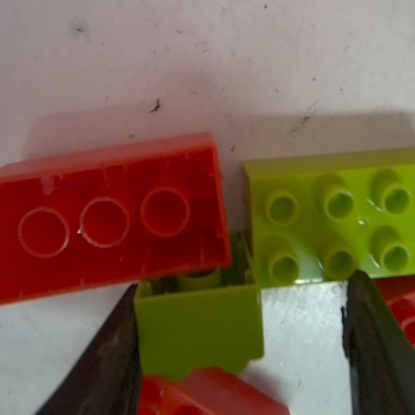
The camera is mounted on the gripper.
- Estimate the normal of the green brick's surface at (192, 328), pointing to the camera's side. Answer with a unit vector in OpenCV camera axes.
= (0.06, 0.30, -0.95)
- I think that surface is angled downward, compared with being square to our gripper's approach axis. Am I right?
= No
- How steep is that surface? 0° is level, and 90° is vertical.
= 4 degrees
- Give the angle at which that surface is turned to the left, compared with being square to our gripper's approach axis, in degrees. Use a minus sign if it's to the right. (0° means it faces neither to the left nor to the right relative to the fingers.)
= -5
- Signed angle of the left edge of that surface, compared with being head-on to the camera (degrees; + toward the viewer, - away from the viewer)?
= 2
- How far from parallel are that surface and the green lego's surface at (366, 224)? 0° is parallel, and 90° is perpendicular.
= 4 degrees
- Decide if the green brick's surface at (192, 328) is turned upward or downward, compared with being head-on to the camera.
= Downward
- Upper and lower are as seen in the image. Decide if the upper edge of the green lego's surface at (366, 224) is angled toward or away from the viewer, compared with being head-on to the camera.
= Toward the viewer
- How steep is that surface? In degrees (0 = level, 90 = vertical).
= 1 degree
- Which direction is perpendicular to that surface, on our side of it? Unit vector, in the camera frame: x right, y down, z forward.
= (0.03, 0.35, -0.94)
